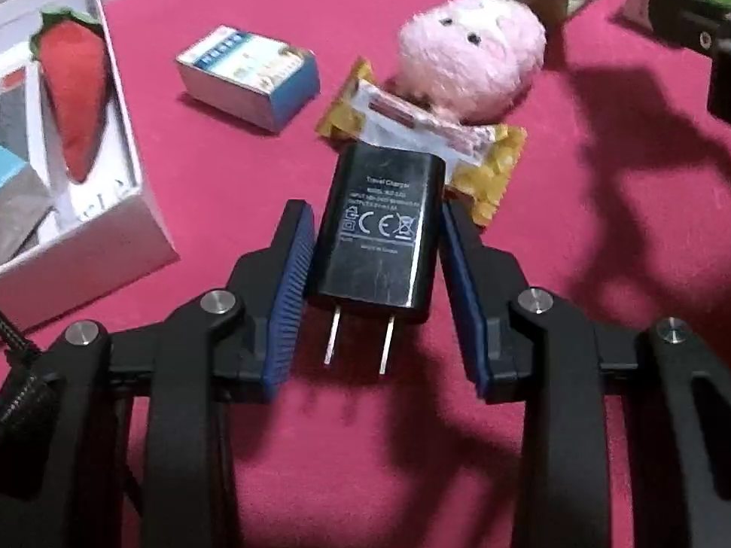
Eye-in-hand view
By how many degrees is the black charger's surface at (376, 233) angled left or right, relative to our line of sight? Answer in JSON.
{"direction": "right", "degrees": 2}
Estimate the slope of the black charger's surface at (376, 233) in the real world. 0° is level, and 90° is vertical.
12°
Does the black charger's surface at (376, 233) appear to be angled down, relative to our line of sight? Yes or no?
no
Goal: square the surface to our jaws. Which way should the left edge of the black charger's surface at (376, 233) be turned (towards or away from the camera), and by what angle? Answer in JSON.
{"turn": "away", "degrees": 1}
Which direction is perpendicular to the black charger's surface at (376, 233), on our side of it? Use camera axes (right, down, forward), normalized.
[0.00, -0.32, -0.95]
